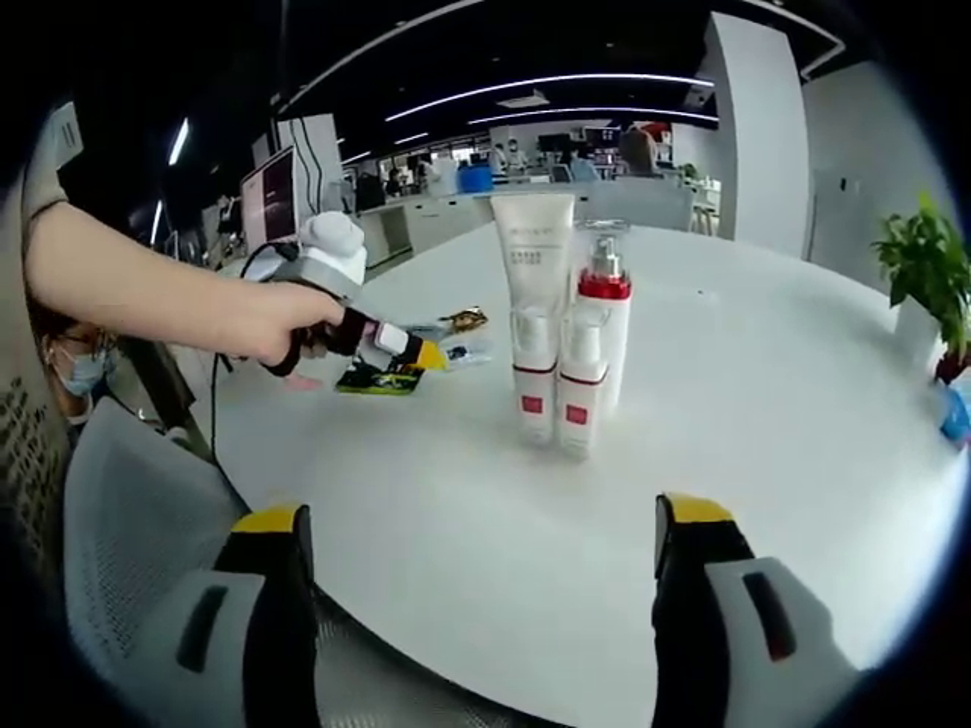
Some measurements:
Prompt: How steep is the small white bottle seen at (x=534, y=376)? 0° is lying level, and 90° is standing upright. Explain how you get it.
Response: Ends: lower (x=538, y=444); upper (x=529, y=309)
Axis, upper to lower (right, down, forward): (0.13, 0.87, 0.48)
Up: (-0.13, -0.81, -0.57)
Result: 84°.

